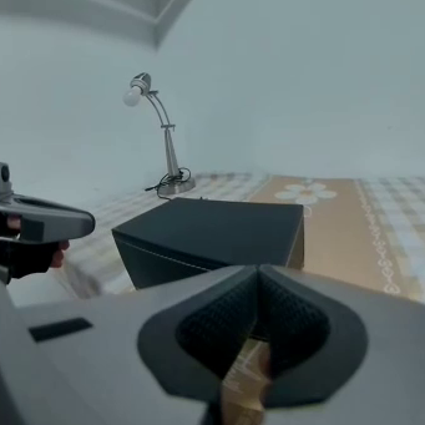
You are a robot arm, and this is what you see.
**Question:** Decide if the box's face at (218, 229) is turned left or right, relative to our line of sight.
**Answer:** Left.

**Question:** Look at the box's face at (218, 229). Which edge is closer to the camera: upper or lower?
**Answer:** Lower.

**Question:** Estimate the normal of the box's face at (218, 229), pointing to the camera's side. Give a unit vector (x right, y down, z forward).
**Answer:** x=-0.19, y=-0.90, z=-0.40

